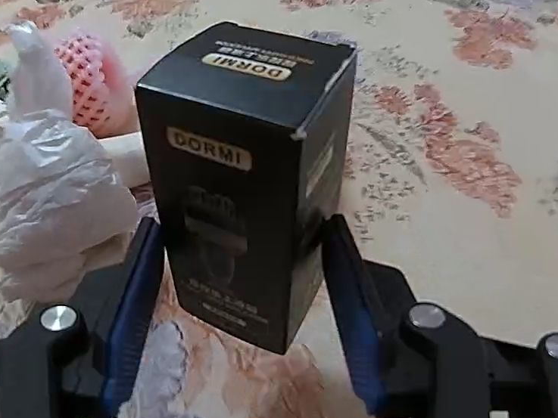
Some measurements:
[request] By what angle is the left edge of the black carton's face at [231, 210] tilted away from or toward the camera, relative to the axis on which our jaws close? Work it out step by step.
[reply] Normal (right, down, forward): (-0.38, 0.64, -0.67)
Line between the fingertips: (1.00, 0.00, 0.07)
Result: 26 deg away
